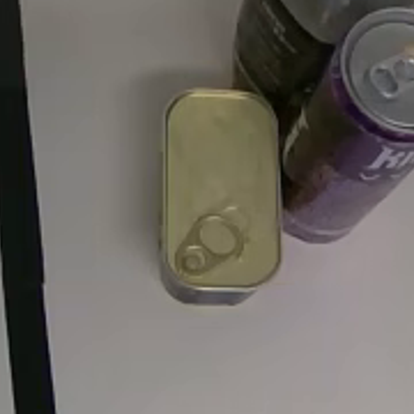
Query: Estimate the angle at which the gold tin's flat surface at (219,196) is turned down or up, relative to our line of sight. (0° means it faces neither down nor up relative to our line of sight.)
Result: up by 17 degrees
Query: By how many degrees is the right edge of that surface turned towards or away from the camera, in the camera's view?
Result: away from the camera by 7 degrees
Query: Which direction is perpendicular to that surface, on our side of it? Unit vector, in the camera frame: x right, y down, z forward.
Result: [0.11, -0.28, -0.95]
